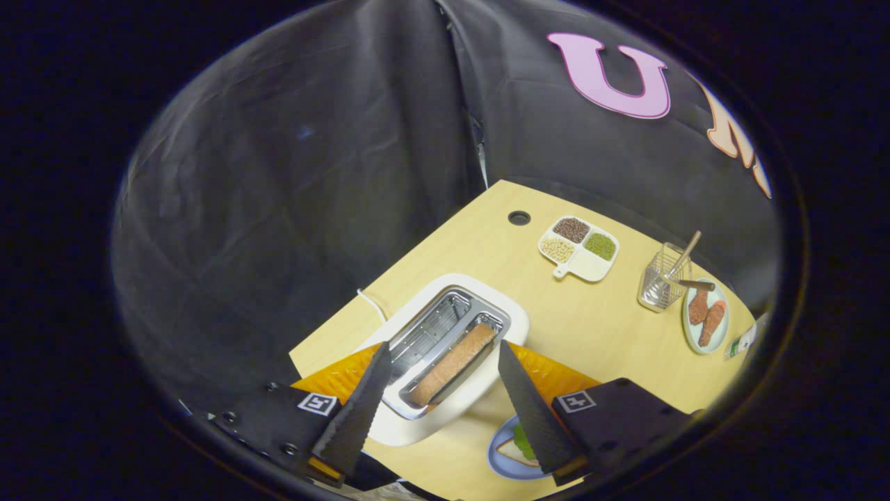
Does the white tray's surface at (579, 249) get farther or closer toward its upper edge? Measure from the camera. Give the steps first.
Normal (right, down, forward): [-0.19, -0.65, -0.74]
Result: Farther.
